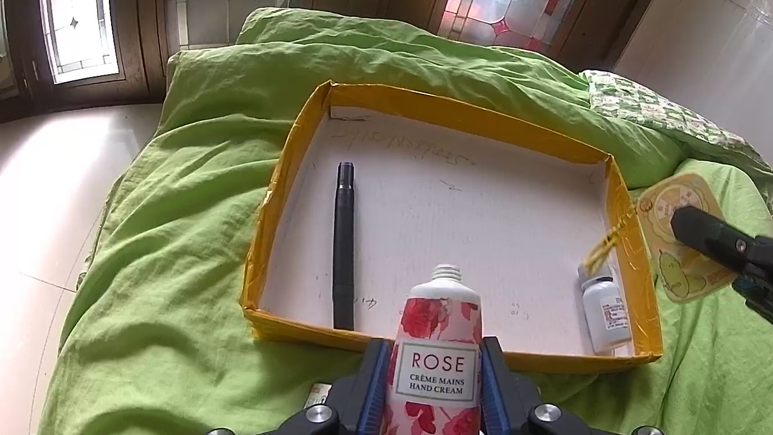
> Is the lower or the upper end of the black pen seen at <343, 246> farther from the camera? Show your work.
Ends: lower <343, 330>; upper <347, 162>
Axis, upper to lower (right, down, forward): x=0.03, y=0.85, z=-0.53
Result: The upper end.
